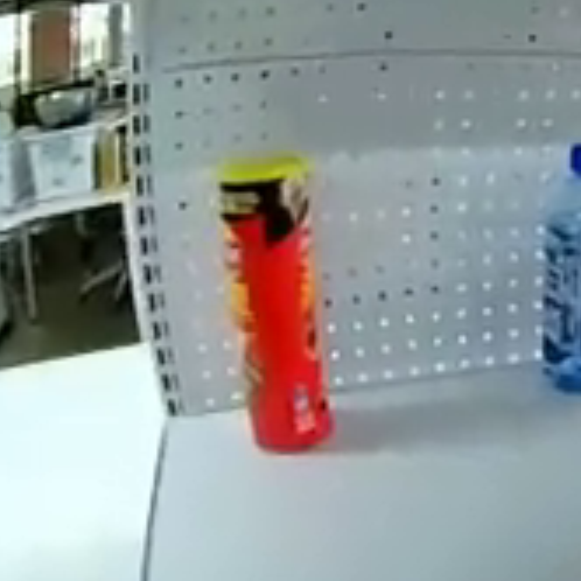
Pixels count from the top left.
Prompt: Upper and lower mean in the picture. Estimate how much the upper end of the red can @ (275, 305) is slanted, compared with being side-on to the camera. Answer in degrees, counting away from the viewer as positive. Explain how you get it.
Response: Ends: upper (265, 159); lower (297, 450)
Axis, lower to upper (right, down, forward): [-0.11, -0.95, -0.30]
Result: -19

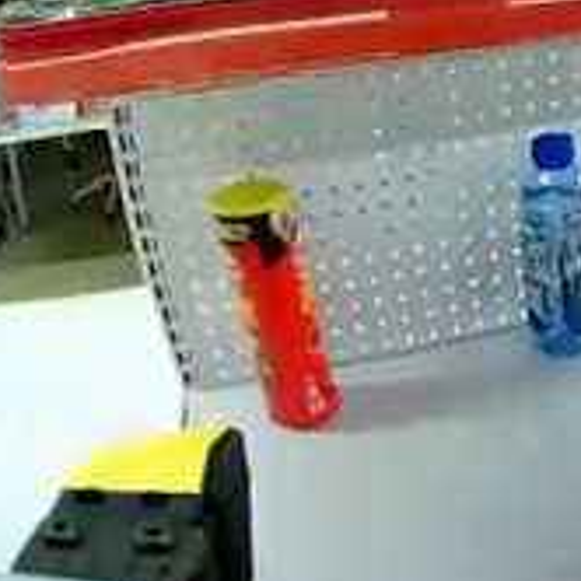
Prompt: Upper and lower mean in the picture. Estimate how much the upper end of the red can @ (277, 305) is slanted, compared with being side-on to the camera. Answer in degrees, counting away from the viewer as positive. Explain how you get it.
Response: Ends: upper (247, 178); lower (315, 428)
Axis, lower to upper (right, down, forward): [-0.21, -0.87, -0.44]
Result: -28

